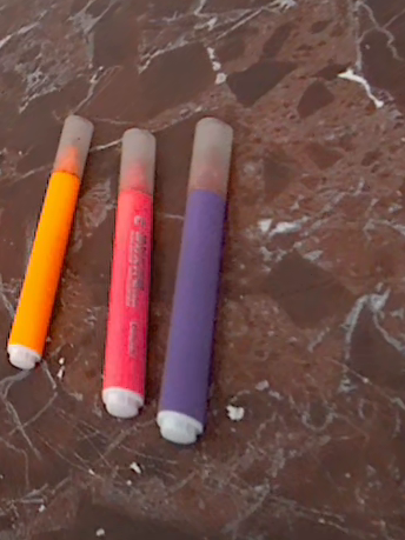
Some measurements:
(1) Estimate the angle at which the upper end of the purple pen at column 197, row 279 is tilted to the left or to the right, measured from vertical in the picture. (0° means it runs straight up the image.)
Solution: Right by 7 degrees
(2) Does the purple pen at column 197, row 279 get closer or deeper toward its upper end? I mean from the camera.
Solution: Deeper
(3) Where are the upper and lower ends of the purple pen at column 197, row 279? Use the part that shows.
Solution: column 217, row 118 and column 177, row 443
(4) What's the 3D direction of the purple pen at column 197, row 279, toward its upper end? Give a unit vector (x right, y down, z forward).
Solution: [0.12, -0.84, 0.52]
